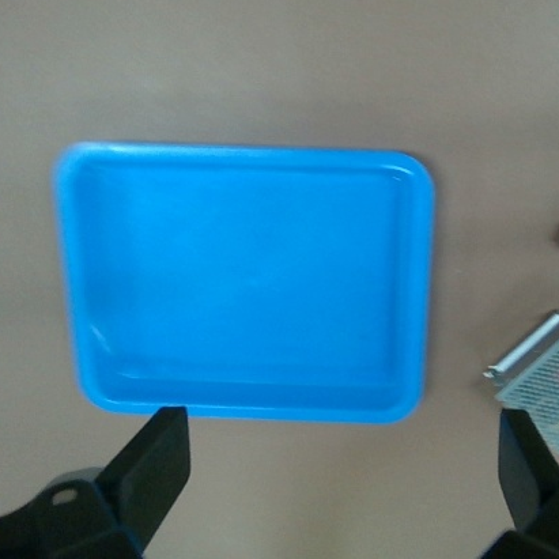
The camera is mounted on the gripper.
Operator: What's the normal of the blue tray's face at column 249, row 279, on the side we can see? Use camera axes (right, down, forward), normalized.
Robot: x=-0.18, y=0.32, z=-0.93
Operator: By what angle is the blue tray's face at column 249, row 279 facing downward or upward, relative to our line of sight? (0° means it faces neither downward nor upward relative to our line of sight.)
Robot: 19° down
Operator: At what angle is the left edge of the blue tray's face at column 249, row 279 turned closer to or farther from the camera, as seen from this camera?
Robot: 14° farther
